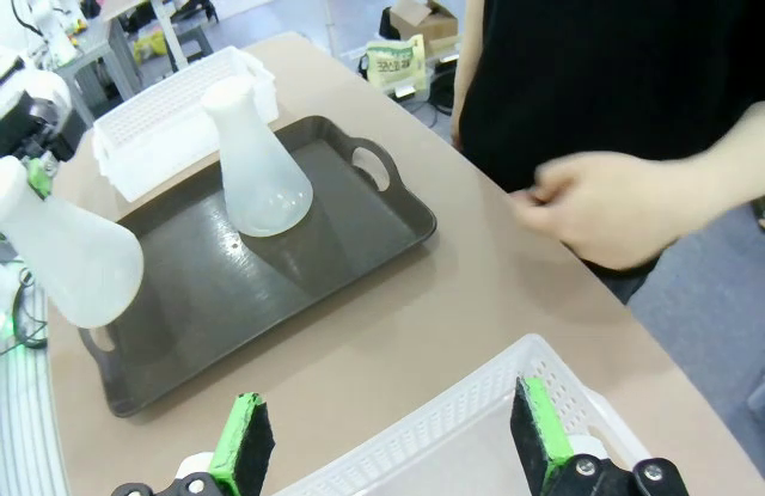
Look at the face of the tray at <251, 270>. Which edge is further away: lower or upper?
upper
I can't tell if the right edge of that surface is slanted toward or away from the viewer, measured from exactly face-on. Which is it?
toward
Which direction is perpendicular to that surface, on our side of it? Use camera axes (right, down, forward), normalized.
(-0.12, -0.62, -0.78)
